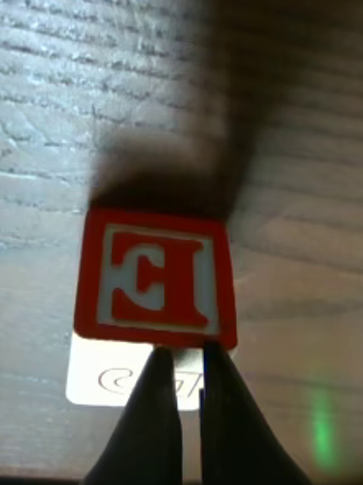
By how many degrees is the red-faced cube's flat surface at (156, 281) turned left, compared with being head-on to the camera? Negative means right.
-13
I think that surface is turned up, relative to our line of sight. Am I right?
Yep
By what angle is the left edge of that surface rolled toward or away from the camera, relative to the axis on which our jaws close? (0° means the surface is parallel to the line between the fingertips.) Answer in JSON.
{"direction": "toward", "degrees": 12}
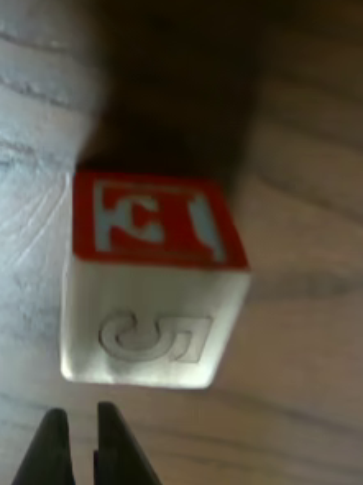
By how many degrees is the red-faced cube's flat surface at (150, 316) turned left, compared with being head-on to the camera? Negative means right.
-8
